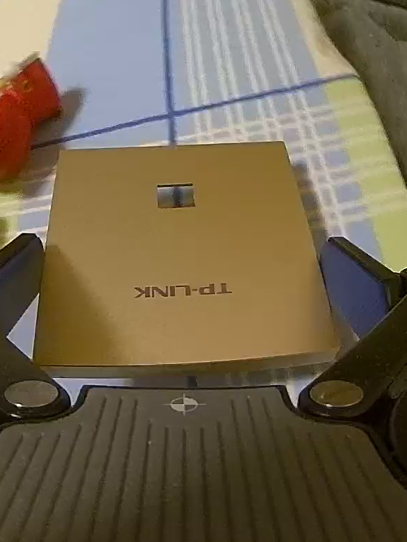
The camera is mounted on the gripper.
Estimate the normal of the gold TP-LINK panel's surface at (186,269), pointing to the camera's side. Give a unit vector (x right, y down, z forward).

x=0.03, y=-0.43, z=-0.90

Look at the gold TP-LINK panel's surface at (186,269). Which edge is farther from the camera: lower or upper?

Upper.

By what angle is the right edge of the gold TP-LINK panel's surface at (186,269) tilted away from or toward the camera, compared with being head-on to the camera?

0°.

